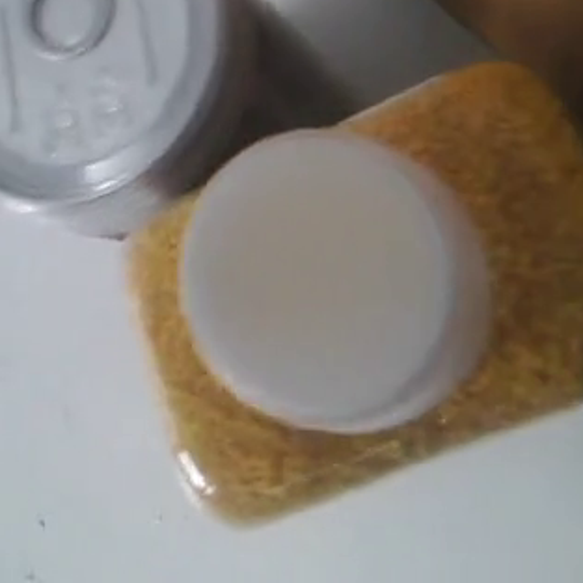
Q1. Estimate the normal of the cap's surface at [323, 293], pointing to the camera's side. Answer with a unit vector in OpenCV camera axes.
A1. [-0.22, -0.03, -0.97]

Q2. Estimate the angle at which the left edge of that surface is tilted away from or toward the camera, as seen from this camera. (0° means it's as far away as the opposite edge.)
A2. away from the camera by 11 degrees

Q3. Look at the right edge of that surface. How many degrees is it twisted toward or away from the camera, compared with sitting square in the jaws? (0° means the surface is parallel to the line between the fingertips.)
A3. toward the camera by 17 degrees

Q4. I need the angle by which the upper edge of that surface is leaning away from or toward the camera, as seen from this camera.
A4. away from the camera by 2 degrees

